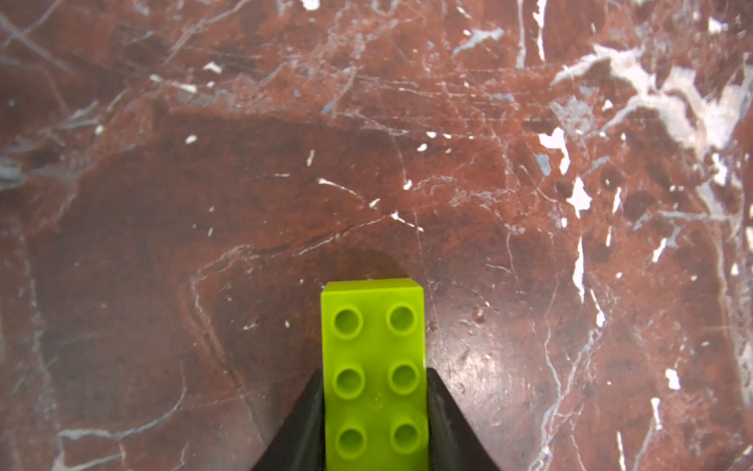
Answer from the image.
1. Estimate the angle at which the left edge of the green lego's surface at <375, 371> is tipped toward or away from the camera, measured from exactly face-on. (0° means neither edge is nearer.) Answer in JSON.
{"direction": "toward", "degrees": 3}
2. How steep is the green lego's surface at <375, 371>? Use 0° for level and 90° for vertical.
3°
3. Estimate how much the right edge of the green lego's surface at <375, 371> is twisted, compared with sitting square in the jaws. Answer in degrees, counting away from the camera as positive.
2
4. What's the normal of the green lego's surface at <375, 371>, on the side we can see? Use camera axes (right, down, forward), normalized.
[0.06, -0.05, -1.00]
